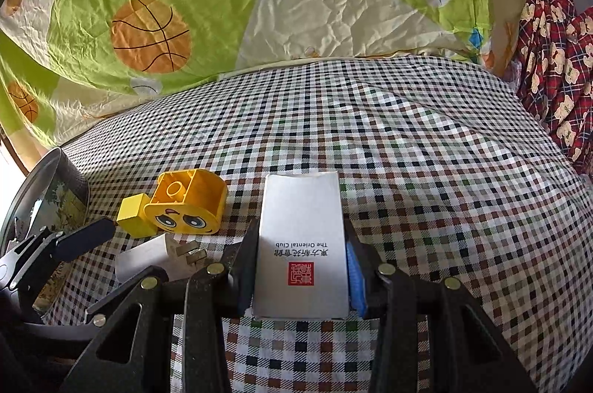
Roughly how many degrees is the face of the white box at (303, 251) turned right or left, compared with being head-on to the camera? Left by 3°.
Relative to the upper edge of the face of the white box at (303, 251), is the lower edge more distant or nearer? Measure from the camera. Nearer.
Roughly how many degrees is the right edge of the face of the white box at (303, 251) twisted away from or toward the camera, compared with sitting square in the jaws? Toward by 4°.
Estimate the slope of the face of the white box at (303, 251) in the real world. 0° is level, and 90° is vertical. 8°.
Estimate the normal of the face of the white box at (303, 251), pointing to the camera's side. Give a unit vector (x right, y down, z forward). x=-0.07, y=-0.51, z=-0.86
